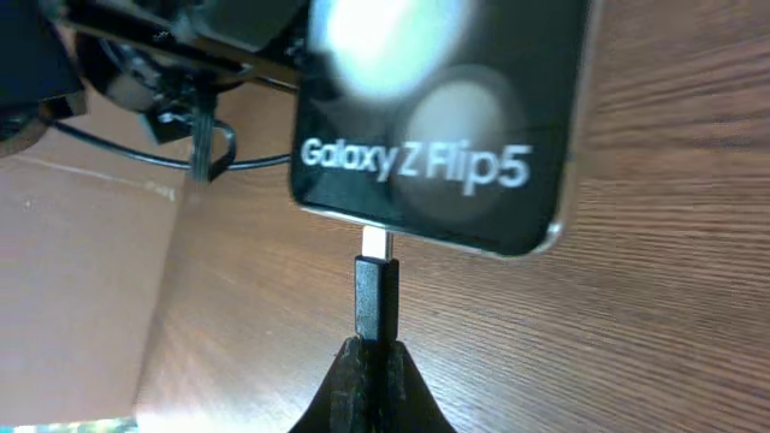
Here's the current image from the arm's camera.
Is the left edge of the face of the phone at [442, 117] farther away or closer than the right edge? Farther away
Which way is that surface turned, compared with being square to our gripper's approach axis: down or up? Up
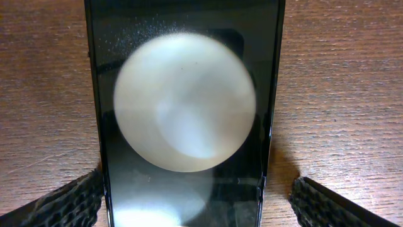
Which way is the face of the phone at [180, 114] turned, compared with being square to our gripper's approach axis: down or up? Up
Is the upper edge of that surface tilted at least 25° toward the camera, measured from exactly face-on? No
